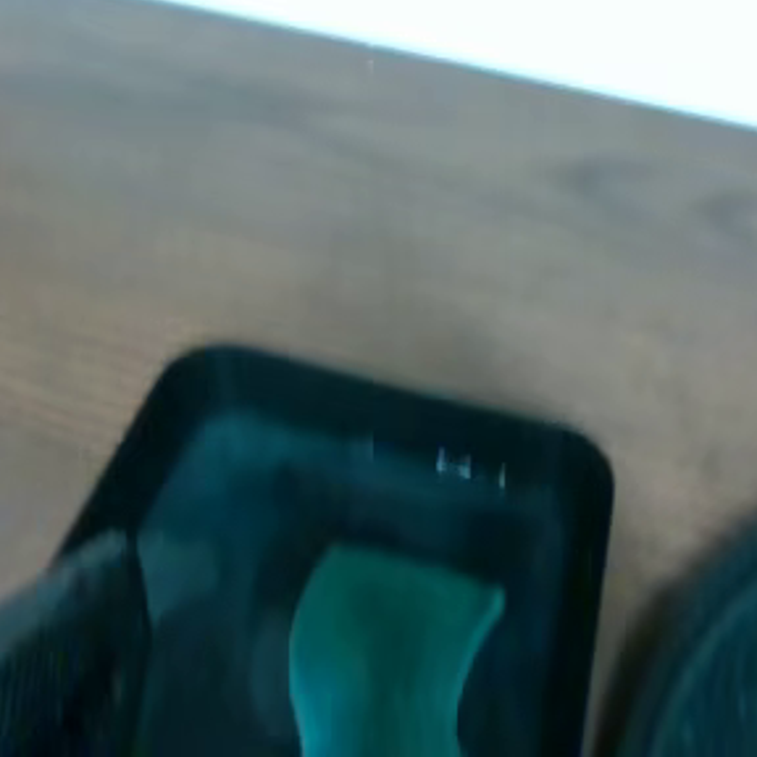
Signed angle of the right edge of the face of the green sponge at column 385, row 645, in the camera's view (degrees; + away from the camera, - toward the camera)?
0
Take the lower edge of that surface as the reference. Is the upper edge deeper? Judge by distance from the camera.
Yes.
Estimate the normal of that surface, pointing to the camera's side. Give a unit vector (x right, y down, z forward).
[-0.01, -0.51, -0.86]
